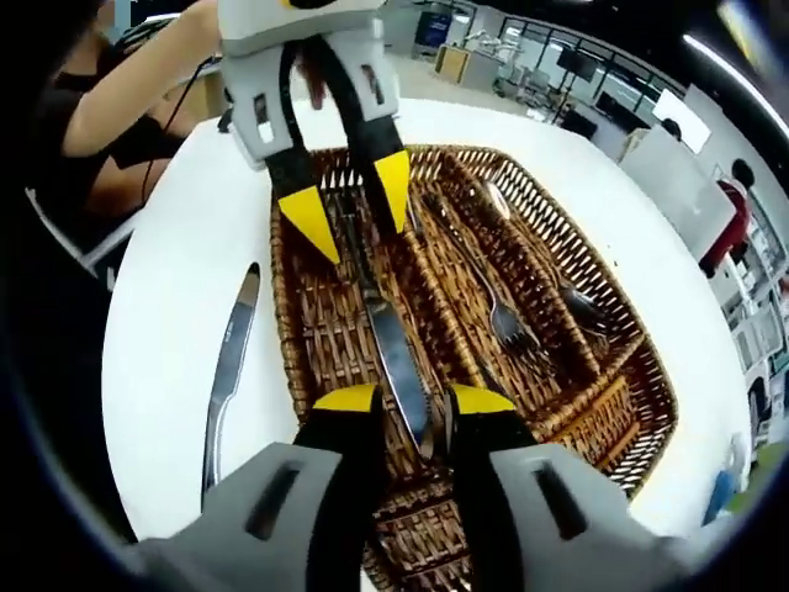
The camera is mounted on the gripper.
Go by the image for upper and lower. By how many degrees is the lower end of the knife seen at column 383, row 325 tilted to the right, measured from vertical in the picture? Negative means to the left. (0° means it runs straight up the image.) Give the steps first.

Ends: lower column 435, row 454; upper column 339, row 191
Result: 20

